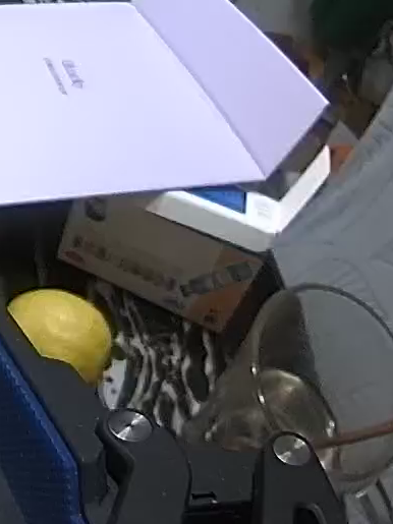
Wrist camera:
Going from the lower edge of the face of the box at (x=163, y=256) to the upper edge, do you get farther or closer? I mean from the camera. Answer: Closer.
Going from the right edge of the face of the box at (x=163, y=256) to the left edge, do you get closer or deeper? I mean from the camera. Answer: Deeper.
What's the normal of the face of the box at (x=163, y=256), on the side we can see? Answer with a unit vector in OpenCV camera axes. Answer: (-0.17, 0.61, -0.77)
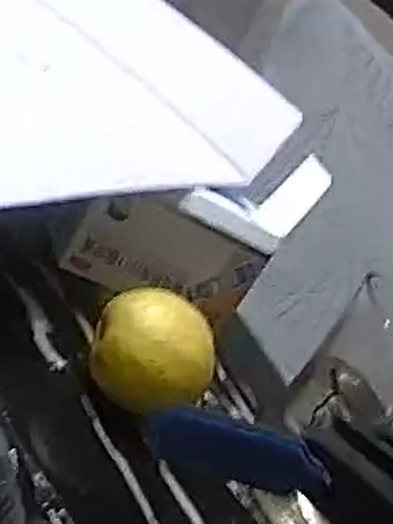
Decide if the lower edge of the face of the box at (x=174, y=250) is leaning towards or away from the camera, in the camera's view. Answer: Away from the camera.
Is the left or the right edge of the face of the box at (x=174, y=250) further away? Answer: The right edge.
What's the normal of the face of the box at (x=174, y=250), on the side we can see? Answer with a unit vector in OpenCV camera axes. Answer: (0.28, 0.56, -0.78)
